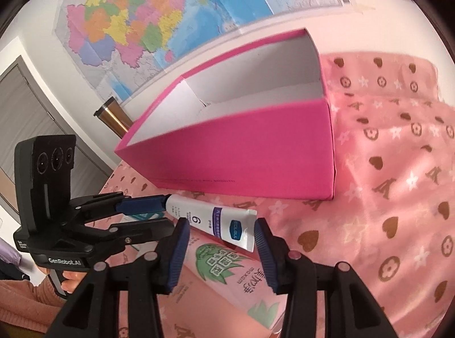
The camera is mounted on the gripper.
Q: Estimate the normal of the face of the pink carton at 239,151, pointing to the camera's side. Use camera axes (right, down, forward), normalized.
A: x=-0.33, y=0.80, z=-0.50
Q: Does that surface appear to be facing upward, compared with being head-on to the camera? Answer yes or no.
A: no
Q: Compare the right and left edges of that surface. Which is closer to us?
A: the right edge
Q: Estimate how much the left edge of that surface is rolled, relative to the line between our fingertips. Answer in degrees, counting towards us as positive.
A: -20
